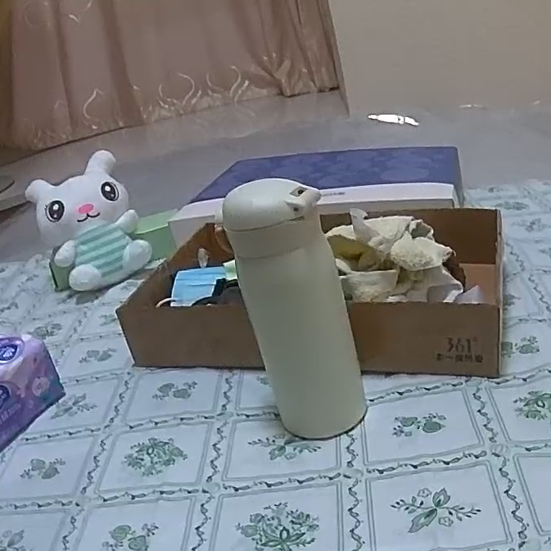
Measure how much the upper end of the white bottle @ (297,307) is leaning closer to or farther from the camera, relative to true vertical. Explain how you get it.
Ends: upper (261,179); lower (330,437)
Axis, lower to upper (right, down, forward): x=-0.25, y=-0.91, z=-0.34
Up: x=-0.20, y=-0.89, z=-0.40
Result: 4° farther
